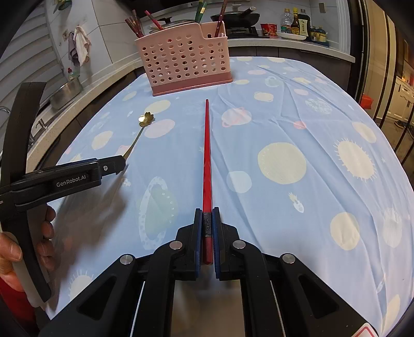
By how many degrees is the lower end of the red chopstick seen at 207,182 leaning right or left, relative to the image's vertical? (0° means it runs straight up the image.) 0°
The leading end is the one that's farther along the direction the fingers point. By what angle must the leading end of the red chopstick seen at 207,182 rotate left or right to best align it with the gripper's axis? Turn it right by 1°
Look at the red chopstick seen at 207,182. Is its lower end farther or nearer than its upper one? Nearer
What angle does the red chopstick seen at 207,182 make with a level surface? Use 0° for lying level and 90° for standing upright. 2°
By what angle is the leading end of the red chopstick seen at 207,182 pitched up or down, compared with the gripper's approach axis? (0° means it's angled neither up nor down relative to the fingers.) Up by 35°
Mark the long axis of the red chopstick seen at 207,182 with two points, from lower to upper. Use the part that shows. 208,264 and 206,99
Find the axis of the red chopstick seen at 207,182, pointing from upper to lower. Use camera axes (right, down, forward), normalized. [0.00, 0.74, -0.68]
